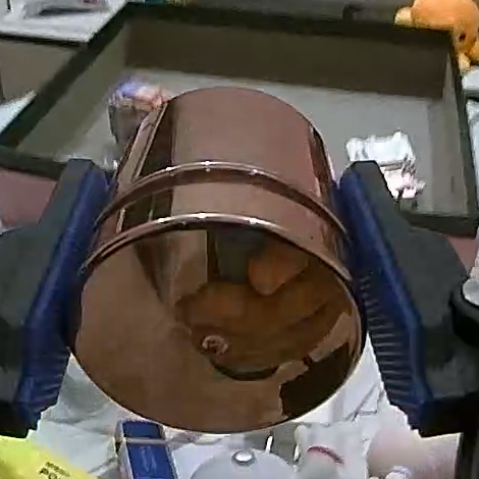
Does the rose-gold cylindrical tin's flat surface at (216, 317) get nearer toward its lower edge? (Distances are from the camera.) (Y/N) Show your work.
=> Normal (right, down, forward): [0.01, 0.45, -0.89]
Result: N
